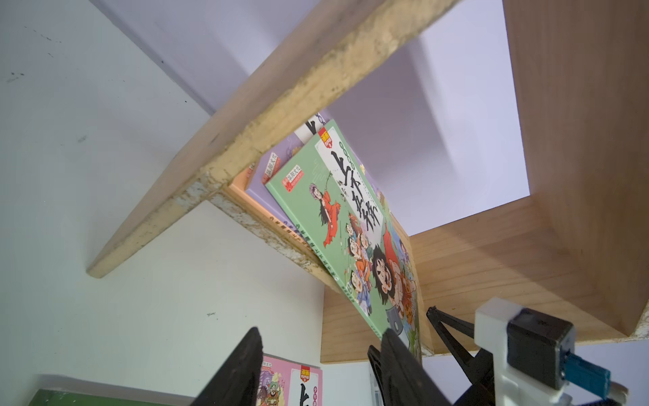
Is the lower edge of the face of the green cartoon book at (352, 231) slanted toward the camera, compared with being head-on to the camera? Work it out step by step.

Normal (right, down, forward): (0.82, -0.32, -0.48)
Result: yep

